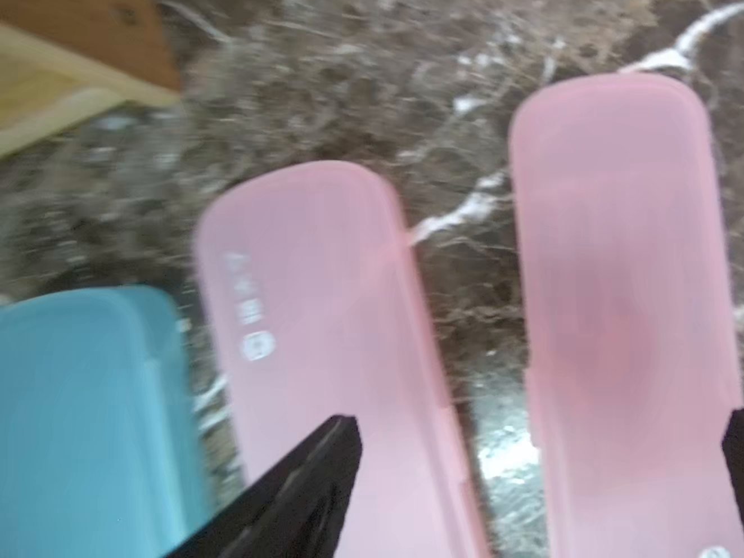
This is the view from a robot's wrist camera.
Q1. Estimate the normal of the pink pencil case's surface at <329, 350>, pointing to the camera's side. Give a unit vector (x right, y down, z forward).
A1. [-0.40, 0.11, -0.91]

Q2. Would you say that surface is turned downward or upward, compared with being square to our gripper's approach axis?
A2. up

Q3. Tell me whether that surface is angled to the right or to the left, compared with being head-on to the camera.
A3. left

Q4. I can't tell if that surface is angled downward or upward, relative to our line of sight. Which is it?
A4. down

